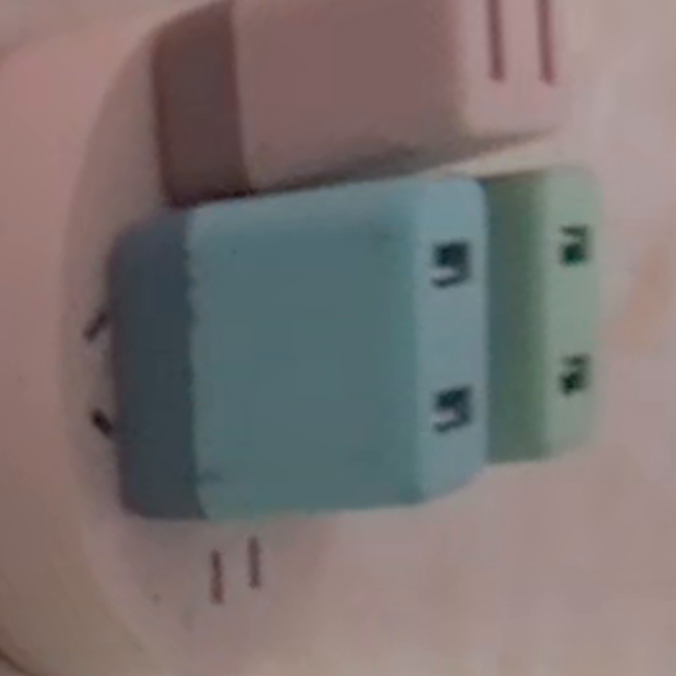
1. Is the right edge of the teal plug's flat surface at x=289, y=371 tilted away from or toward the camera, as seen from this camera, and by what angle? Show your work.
Normal (right, down, forward): (-0.40, 0.07, -0.91)
Result: 25° toward
